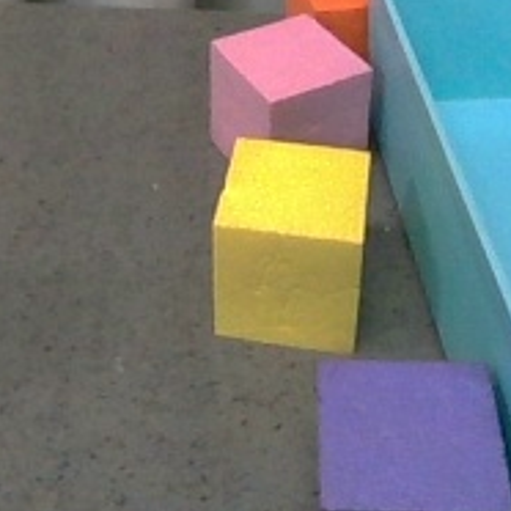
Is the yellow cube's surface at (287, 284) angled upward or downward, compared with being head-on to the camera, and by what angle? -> Down by 44°
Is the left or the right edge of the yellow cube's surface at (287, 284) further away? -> Left
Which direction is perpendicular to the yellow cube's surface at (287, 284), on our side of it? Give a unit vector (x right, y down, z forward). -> [-0.16, 0.66, -0.73]
